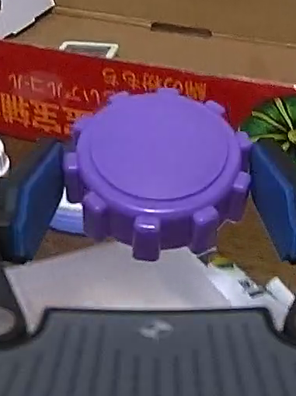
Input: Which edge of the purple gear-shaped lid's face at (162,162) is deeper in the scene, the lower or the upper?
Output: The upper edge.
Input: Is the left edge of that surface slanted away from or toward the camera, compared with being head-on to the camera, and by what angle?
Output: 2° away from the camera.
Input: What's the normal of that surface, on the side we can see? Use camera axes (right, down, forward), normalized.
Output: [-0.05, -0.54, -0.84]
